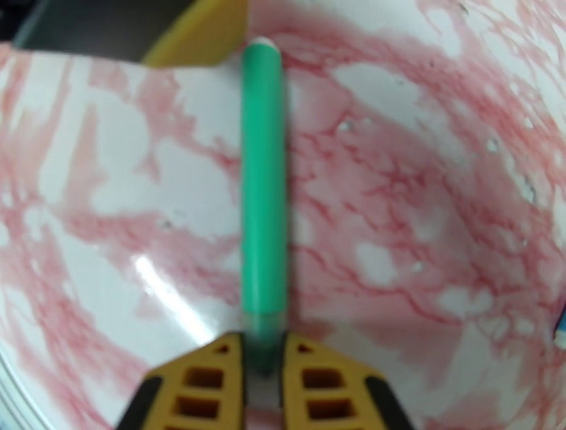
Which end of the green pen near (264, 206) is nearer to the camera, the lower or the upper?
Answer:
The lower end.
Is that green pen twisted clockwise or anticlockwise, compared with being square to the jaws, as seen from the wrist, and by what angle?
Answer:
0°.
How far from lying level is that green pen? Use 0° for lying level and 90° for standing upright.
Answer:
0°.
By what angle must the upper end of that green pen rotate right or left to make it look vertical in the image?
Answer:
0°.
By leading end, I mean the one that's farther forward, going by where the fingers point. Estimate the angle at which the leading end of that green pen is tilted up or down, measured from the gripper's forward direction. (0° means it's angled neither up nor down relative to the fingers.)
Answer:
55° up.
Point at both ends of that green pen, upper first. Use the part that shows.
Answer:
(263, 37) and (266, 374)
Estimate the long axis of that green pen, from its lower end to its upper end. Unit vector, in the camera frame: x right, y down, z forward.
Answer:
x=-0.01, y=-1.00, z=0.10
